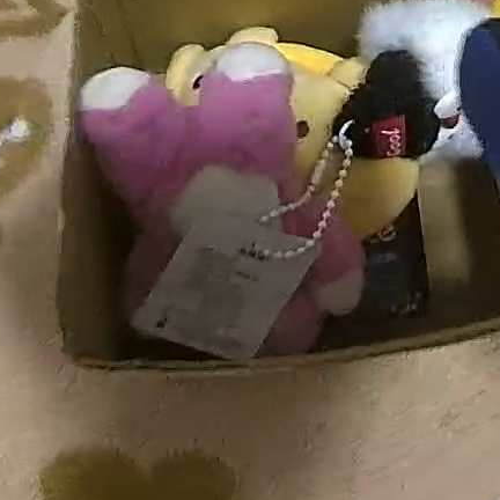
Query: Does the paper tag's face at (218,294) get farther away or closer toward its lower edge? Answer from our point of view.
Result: farther away
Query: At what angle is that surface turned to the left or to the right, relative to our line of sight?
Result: 2° right
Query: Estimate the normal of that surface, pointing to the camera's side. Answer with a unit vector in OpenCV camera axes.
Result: (0.08, 0.44, -0.89)
